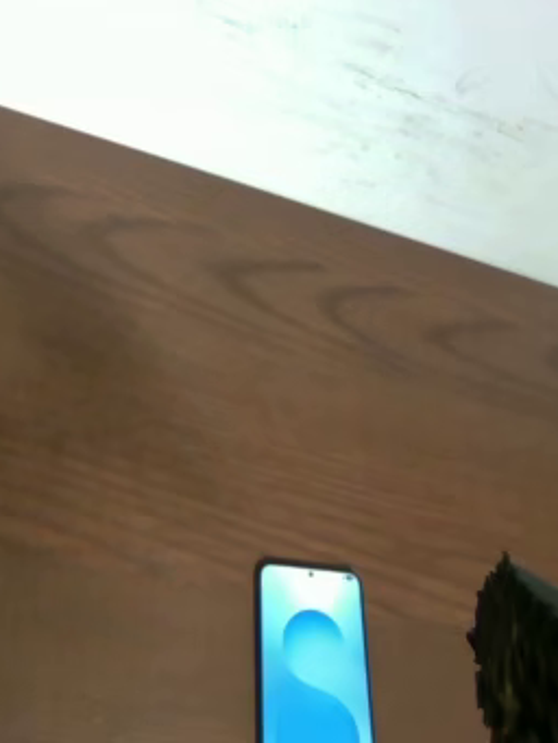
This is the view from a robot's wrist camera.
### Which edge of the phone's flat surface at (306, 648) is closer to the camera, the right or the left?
Left

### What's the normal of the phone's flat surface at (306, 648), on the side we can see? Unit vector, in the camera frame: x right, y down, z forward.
[0.41, -0.42, -0.81]

